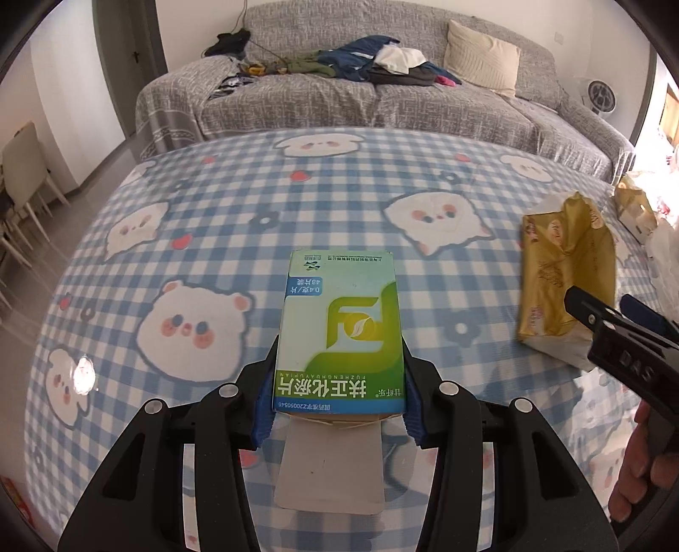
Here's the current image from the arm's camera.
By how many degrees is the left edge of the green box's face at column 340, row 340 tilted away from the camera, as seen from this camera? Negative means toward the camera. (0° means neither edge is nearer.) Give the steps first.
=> Normal (right, down, forward): x=0.00, y=-0.57, z=-0.83
Result: 0
